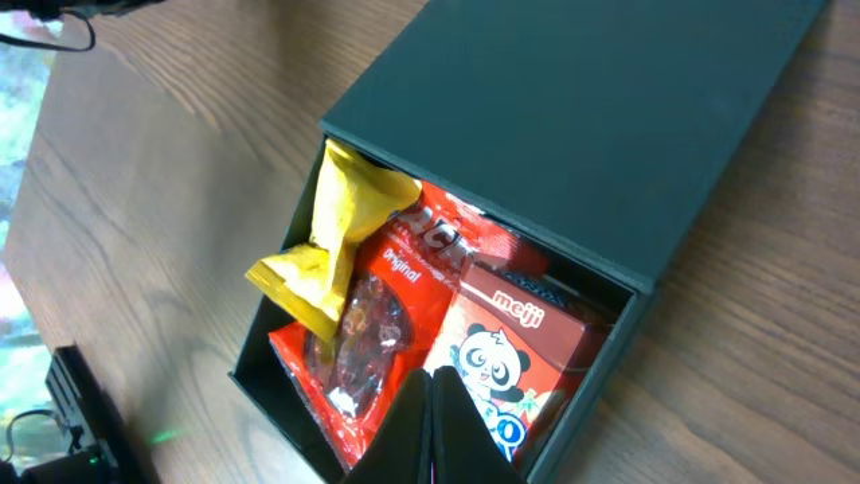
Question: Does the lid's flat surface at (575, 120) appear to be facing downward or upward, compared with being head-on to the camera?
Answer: up

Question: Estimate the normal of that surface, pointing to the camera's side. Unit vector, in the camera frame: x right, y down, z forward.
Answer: x=-0.27, y=-0.43, z=-0.86

